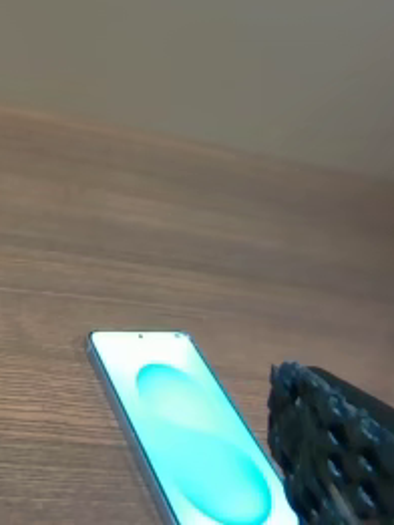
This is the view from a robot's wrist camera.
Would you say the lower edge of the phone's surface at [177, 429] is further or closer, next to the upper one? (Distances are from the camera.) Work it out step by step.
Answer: Normal (right, down, forward): [0.39, -0.76, -0.53]
Result: closer
